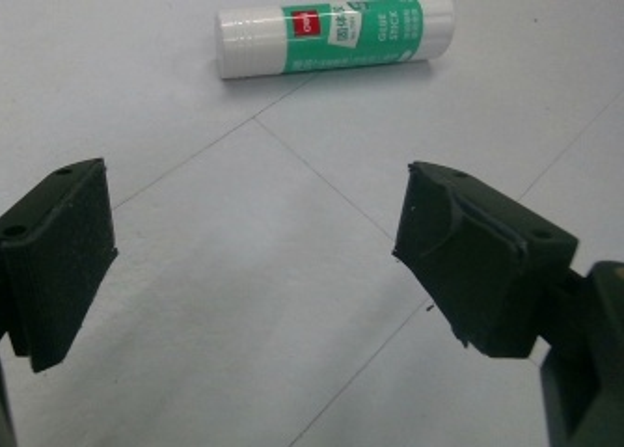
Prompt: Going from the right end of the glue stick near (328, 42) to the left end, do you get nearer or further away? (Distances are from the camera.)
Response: nearer

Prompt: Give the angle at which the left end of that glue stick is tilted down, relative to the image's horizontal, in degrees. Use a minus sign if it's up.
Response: 2

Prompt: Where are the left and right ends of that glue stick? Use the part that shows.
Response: (217, 46) and (452, 37)

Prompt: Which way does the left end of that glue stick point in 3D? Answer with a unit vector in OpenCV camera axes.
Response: (-0.96, 0.07, -0.26)

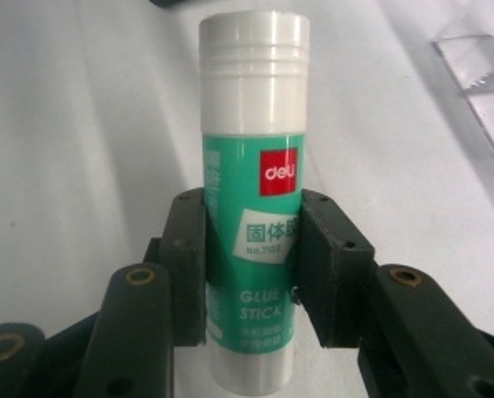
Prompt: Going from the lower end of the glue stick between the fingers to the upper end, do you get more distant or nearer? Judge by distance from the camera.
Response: nearer

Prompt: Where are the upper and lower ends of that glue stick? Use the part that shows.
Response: (251, 11) and (248, 395)

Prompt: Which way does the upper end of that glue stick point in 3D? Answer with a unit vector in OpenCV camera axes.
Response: (0.01, -0.98, -0.20)

